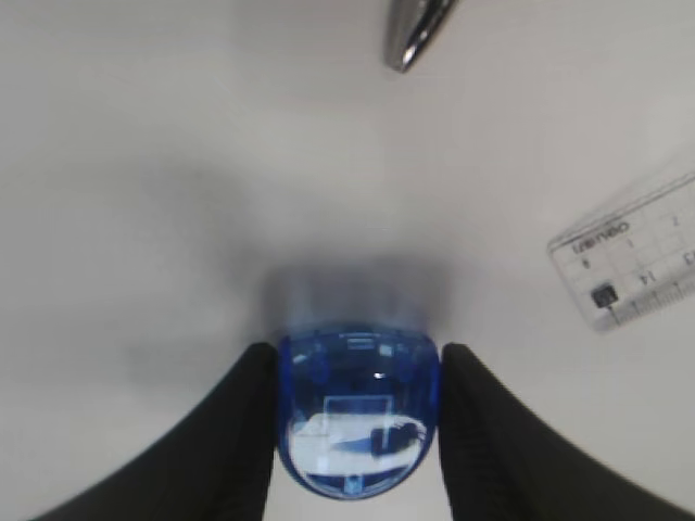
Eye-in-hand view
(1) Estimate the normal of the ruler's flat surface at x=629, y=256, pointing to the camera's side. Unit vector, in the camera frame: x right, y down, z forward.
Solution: [0.03, 0.47, -0.88]
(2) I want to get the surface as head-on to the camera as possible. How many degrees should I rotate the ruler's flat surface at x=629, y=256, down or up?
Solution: Turn it up by 31 deg.
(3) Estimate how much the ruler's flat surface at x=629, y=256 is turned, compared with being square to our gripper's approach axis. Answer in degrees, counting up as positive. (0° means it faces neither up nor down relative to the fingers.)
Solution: -5
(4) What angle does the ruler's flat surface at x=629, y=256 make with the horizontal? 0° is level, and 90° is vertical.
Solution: 1 deg.
